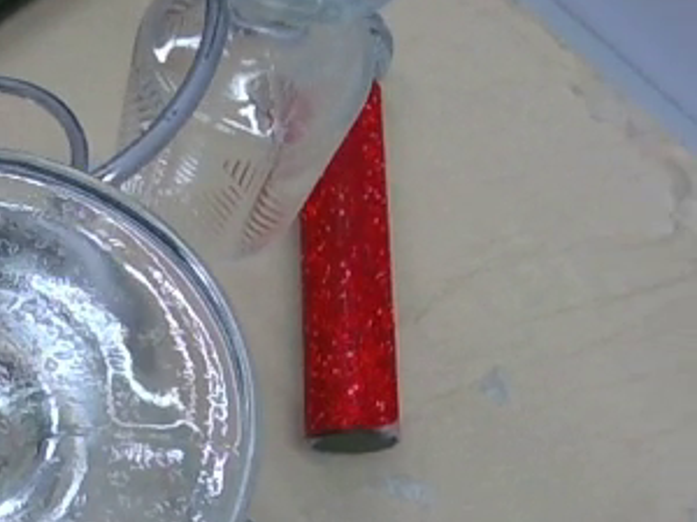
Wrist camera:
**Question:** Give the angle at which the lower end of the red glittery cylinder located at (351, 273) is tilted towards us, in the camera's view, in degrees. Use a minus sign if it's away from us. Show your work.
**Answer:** Ends: lower (343, 451); upper (358, 86)
Axis, upper to lower (right, down, forward): (-0.01, 0.88, -0.47)
Result: 28

